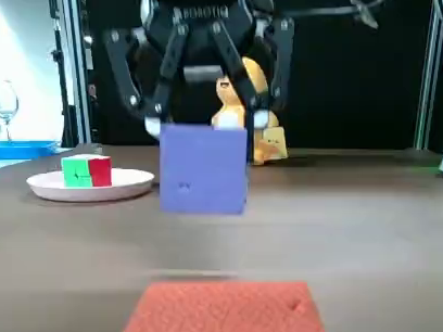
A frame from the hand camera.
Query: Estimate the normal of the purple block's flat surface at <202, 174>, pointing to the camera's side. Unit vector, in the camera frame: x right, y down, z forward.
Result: x=-0.15, y=0.12, z=-0.98
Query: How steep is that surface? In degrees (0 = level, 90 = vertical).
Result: 90°
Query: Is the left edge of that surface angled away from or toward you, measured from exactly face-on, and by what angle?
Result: away from me by 11°
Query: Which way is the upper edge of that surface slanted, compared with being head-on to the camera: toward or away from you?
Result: toward me
